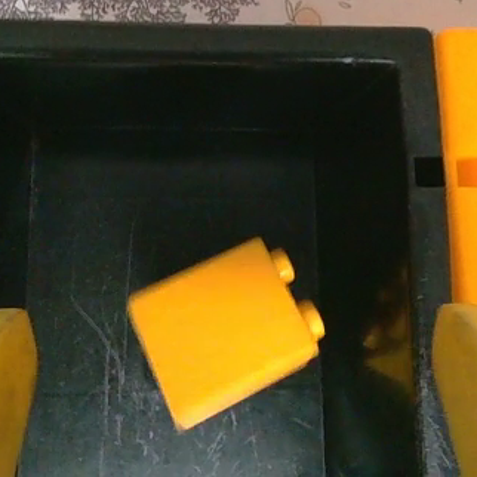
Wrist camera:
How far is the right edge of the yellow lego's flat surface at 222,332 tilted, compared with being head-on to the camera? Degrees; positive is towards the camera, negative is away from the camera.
-3
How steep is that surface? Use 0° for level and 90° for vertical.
5 degrees.
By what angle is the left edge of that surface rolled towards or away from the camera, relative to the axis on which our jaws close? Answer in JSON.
{"direction": "towards", "degrees": 4}
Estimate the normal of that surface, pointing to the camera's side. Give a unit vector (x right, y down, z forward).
(0.07, -0.08, -0.99)
